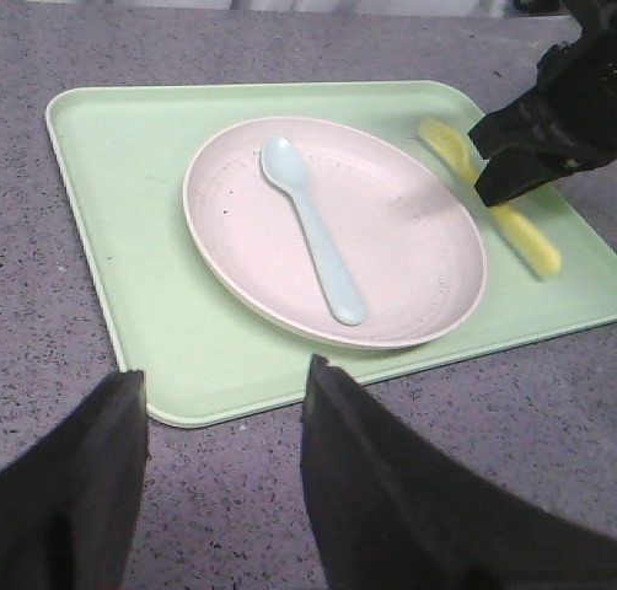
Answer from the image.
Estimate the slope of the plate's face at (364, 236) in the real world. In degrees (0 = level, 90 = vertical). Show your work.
Normal (right, down, forward): (0.30, -0.60, -0.74)
Up: (0.32, -0.60, -0.73)
Result: 1°
